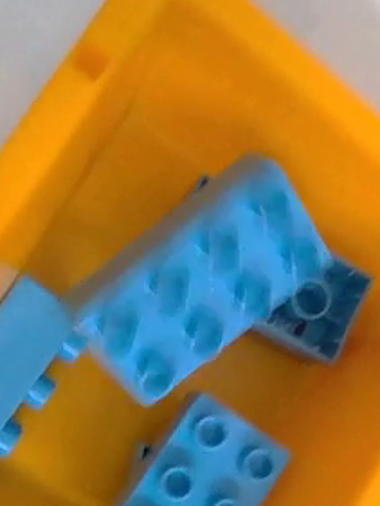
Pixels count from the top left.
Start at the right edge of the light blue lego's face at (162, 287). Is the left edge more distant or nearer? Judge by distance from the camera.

Nearer

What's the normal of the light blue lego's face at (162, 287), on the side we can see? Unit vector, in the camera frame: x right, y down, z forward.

x=0.21, y=0.01, z=-0.98

